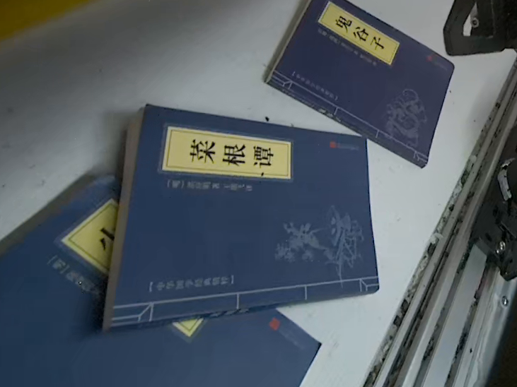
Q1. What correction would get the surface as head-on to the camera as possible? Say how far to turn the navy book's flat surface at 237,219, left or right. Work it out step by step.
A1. Normal (right, down, forward): (0.49, -0.35, -0.80)
Result: Turn it left by 30°.

